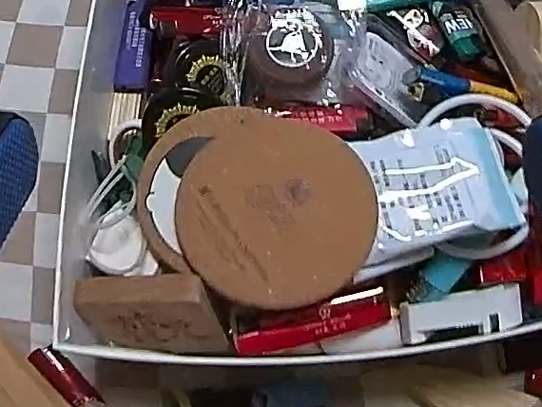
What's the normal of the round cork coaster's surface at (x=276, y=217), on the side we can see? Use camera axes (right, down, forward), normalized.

(-0.01, -0.25, -0.97)

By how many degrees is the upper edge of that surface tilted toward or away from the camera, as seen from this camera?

13 deg away

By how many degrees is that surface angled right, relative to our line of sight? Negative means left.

0

